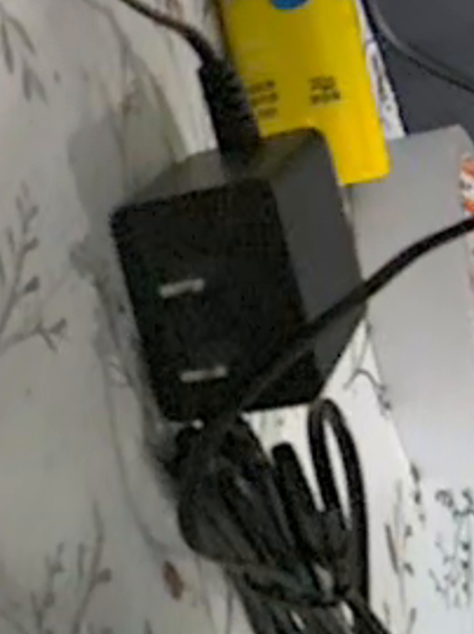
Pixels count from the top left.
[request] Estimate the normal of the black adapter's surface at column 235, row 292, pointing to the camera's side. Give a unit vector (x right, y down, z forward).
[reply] [-0.12, 0.19, -0.97]
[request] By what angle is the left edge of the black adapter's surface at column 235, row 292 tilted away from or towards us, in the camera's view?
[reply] 7° away from us
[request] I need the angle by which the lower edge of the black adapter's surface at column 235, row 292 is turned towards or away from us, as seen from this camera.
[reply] 10° away from us
